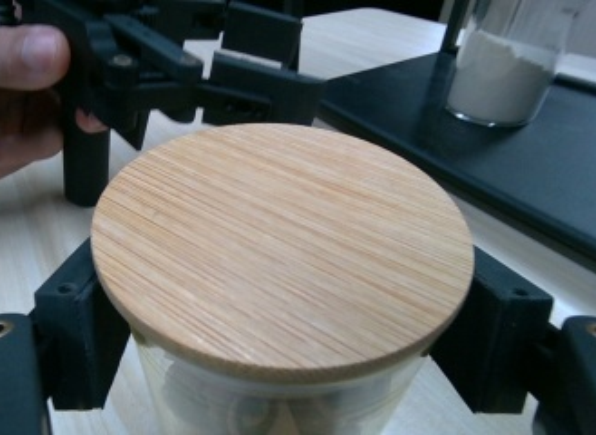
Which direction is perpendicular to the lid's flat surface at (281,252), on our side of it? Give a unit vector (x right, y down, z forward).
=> [0.10, -0.74, -0.67]
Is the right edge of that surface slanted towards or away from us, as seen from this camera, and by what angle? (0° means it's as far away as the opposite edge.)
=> 6 degrees away
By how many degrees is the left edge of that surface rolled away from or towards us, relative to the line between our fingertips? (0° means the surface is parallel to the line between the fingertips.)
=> 1 degree away
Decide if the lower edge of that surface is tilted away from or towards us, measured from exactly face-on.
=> Towards
